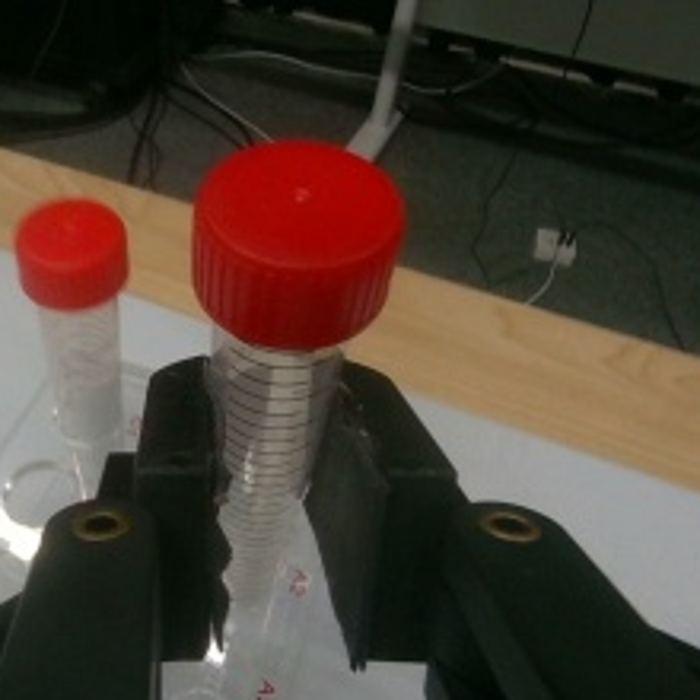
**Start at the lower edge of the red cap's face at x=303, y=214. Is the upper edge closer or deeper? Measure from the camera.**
deeper

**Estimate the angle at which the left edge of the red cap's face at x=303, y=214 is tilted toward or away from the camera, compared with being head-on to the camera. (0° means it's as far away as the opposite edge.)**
toward the camera by 11 degrees

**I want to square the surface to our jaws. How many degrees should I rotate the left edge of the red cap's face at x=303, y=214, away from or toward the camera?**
0 degrees

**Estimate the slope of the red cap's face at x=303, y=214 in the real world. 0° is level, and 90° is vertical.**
8 degrees

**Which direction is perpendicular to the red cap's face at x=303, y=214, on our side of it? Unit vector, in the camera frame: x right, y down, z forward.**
(0.20, -0.57, -0.80)

